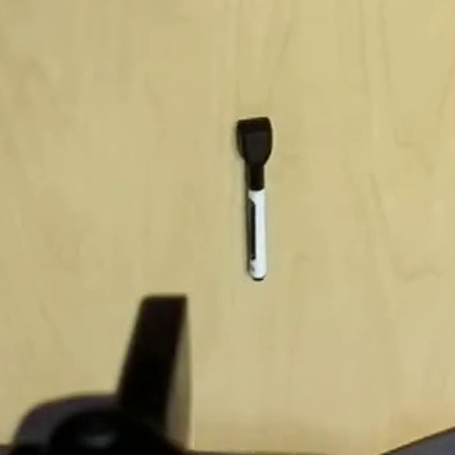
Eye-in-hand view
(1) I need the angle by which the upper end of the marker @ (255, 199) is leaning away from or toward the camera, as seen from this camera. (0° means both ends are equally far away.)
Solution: 40° toward the camera
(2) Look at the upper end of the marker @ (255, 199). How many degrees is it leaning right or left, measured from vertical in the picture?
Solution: 2° left
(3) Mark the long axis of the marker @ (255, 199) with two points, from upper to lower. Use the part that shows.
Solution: (253, 117) and (258, 280)
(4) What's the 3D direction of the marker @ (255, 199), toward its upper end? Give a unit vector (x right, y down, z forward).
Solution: x=-0.04, y=-0.76, z=-0.65
